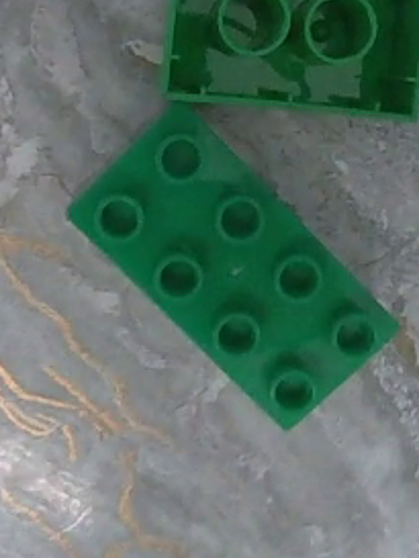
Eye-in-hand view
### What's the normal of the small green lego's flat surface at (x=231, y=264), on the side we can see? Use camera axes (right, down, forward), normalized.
x=0.10, y=0.24, z=-0.96

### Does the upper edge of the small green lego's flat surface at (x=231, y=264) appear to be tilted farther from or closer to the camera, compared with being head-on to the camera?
Closer

